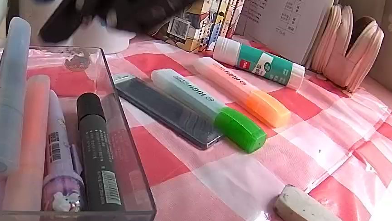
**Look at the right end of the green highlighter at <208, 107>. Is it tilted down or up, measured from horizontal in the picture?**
down

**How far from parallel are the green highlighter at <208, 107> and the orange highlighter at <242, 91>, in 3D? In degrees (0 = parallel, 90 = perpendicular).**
6°

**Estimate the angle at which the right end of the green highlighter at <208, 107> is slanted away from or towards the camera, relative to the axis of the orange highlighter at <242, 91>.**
4° away

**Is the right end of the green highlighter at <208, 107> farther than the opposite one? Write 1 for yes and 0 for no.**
0

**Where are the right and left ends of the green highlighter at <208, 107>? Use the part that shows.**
<262, 146> and <153, 70>

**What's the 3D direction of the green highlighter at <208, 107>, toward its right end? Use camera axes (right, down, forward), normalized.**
(0.71, 0.48, -0.52)

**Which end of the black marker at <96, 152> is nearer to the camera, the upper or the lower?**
lower

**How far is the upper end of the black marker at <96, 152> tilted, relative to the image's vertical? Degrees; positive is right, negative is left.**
-9

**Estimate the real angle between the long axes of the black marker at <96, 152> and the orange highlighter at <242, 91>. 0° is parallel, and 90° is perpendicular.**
22°

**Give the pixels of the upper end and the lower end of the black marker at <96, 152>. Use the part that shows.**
<86, 92> and <105, 212>

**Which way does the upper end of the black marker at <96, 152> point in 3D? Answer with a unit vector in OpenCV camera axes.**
(-0.34, -0.48, 0.81)

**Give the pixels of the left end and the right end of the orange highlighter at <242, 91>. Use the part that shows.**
<196, 60> and <286, 125>

